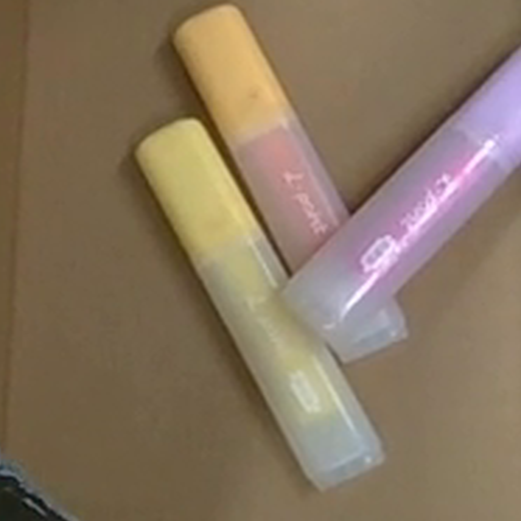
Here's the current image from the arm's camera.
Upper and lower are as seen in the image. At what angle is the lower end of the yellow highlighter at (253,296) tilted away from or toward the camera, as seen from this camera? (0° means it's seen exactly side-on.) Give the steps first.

Ends: lower (350,478); upper (162,127)
Axis, upper to lower (right, down, forward): x=0.45, y=0.88, z=-0.16
Result: 8° toward

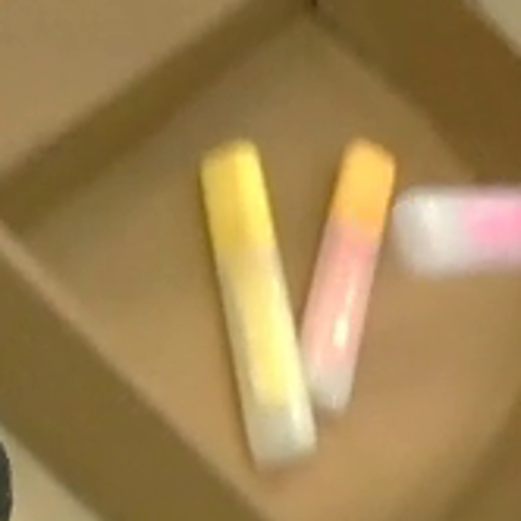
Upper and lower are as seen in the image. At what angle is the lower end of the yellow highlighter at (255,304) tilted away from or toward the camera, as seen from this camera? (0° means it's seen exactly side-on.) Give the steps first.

Ends: lower (286,465); upper (226,144)
Axis, upper to lower (right, down, forward): x=0.17, y=0.89, z=-0.42
Result: 23° toward

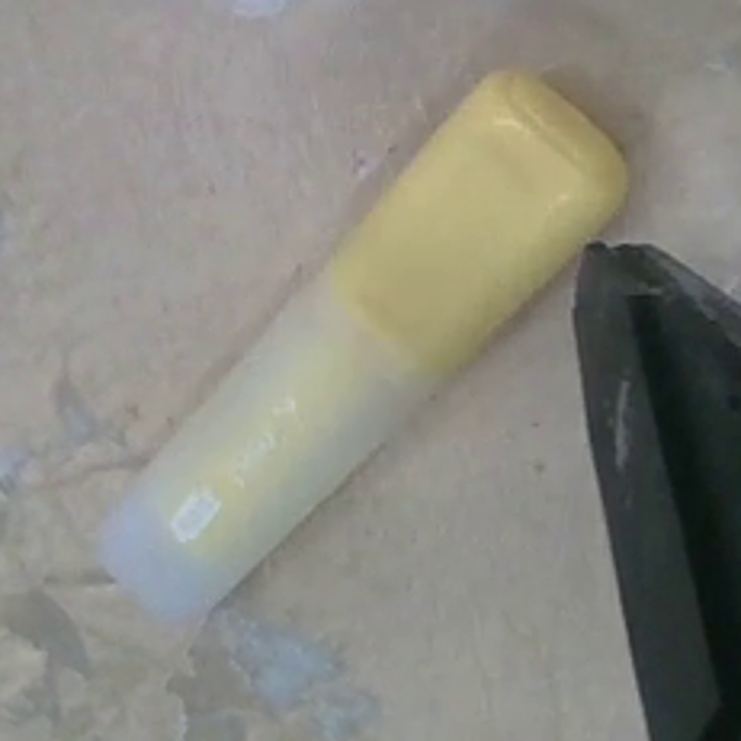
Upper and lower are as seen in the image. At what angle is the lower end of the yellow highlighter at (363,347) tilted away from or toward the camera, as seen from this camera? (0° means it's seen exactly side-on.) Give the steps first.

Ends: lower (134,596); upper (579,113)
Axis, upper to lower (right, down, forward): x=-0.55, y=0.57, z=0.62
Result: 40° away

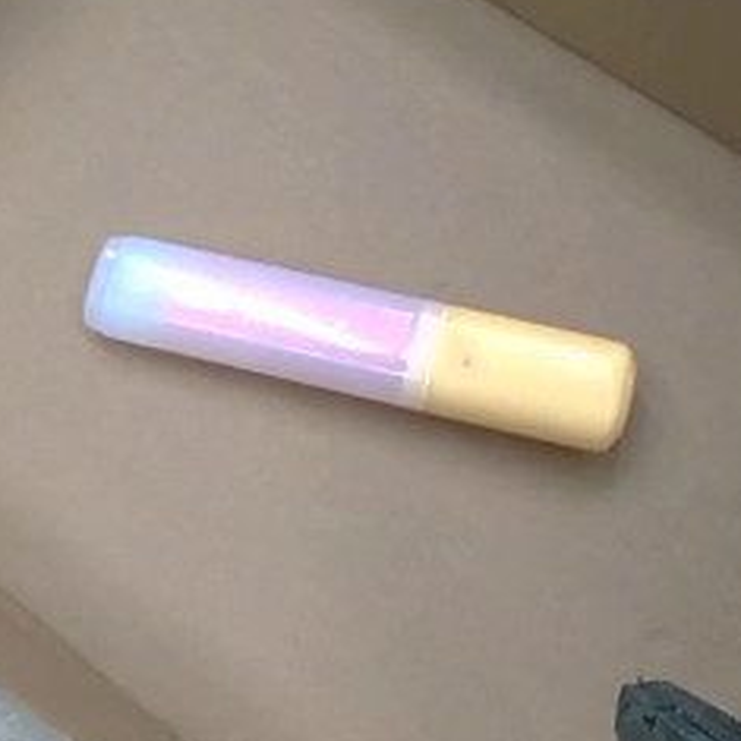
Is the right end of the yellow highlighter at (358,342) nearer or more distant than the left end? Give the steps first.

Ends: right (630,405); left (90,281)
Axis, left to right (right, down, forward): x=0.96, y=0.23, z=-0.15
Result: Nearer

